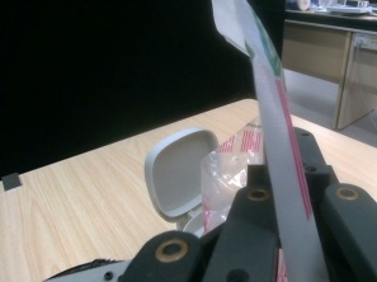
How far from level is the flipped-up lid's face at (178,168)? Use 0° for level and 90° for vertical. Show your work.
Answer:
Normal (right, down, forward): [0.64, 0.37, -0.67]
Up: [-0.10, -0.86, -0.50]
Result: 88 degrees
